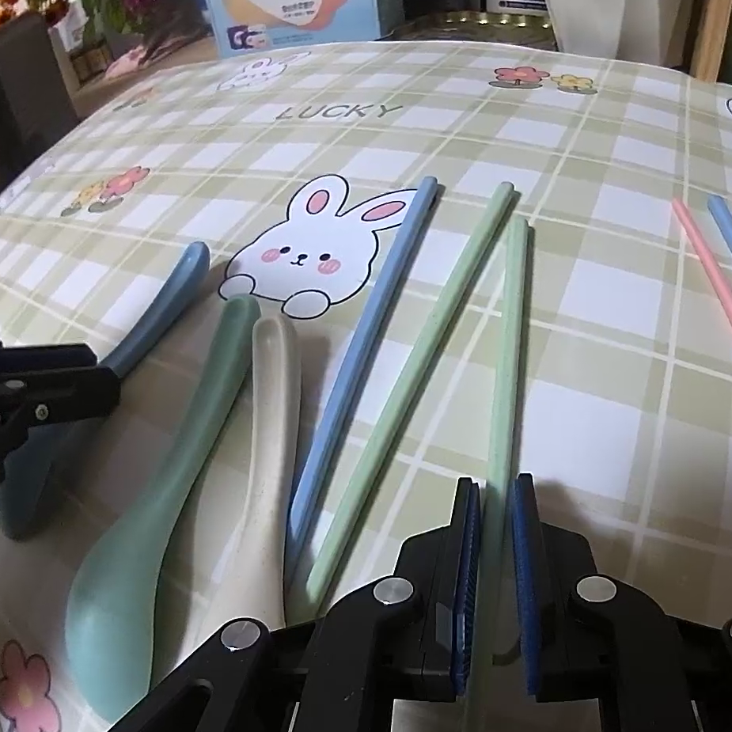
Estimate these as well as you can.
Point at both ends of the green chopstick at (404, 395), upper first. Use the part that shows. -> (511, 184) and (309, 611)
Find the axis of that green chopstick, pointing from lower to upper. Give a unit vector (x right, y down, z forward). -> (0.43, -0.77, 0.47)
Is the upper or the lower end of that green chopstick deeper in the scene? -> upper
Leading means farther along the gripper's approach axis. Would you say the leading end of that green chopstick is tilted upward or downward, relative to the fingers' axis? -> up
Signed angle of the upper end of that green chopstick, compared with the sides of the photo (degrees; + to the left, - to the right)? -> -25
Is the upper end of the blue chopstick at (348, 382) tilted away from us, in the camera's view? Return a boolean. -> true
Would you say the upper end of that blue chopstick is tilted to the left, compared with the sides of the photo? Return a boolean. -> false
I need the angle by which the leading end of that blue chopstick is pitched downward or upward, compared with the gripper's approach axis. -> 41 degrees up
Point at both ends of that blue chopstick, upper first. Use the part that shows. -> (435, 178) and (279, 591)
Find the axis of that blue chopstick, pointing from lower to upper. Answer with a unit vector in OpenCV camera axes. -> (0.30, -0.80, 0.53)
